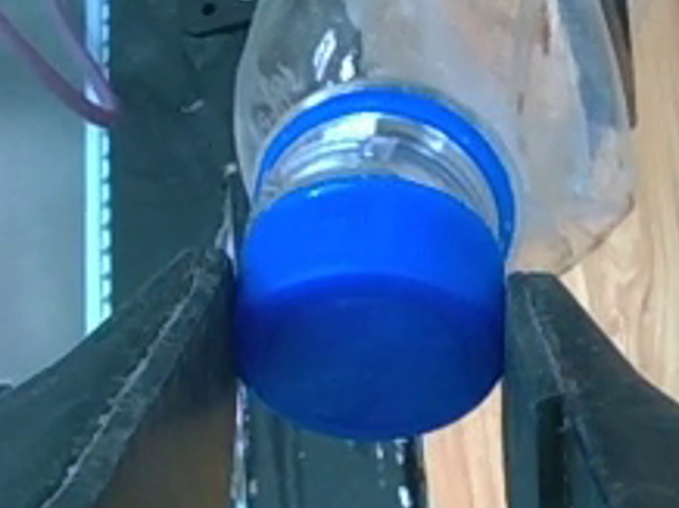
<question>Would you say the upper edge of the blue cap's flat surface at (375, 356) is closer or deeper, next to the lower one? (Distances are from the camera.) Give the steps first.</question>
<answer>Normal (right, down, forward): [-0.03, 0.64, -0.76]
Result: closer</answer>
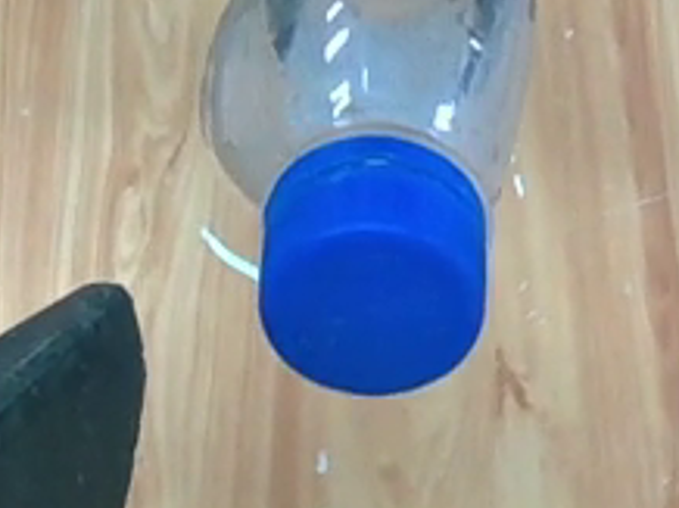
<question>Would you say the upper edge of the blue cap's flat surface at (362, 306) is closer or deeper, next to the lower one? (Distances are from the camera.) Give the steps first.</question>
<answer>Normal (right, down, forward): [-0.05, 0.53, -0.85]
Result: closer</answer>
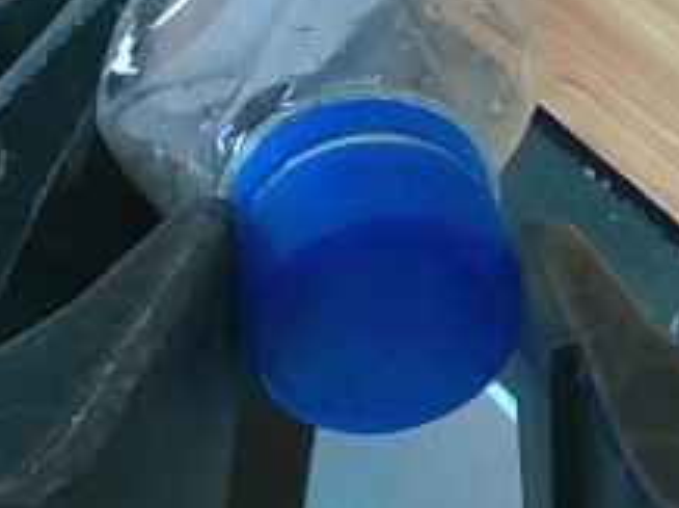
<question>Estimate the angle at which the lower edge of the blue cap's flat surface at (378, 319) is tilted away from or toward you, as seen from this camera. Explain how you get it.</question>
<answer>Normal (right, down, forward): [-0.03, 0.49, -0.87]
Result: away from me by 32 degrees</answer>
